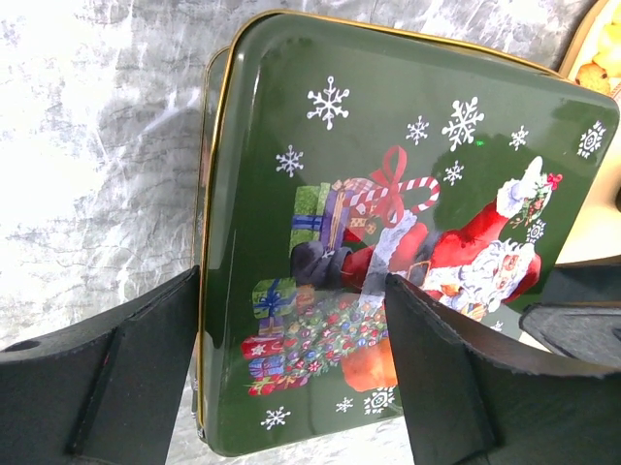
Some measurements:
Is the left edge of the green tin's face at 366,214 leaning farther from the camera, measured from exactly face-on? Nope.
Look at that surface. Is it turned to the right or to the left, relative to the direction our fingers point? To the right.
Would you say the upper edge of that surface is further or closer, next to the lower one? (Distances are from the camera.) Closer.
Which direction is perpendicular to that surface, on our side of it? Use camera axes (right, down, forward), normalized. x=0.38, y=0.41, z=-0.83
